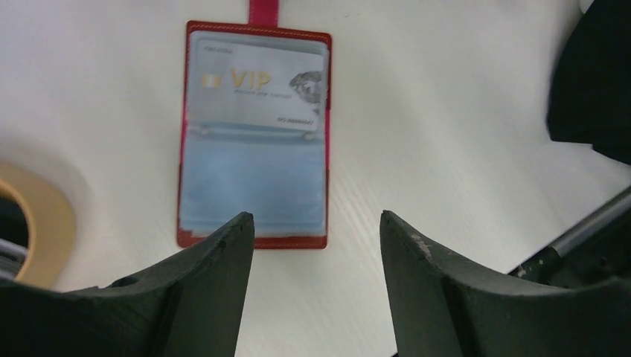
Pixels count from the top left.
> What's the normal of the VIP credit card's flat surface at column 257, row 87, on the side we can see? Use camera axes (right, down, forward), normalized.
(0.11, -0.03, -0.99)
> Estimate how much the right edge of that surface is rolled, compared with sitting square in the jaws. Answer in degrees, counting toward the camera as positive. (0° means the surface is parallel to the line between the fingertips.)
-7
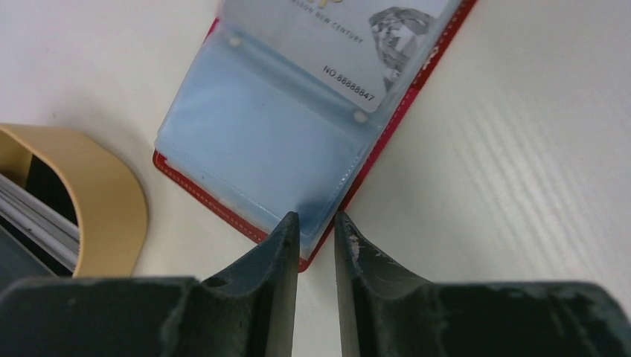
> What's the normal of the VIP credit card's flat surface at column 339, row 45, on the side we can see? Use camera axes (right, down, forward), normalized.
(-0.34, 0.12, -0.93)
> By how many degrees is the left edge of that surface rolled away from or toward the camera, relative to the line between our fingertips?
19° away
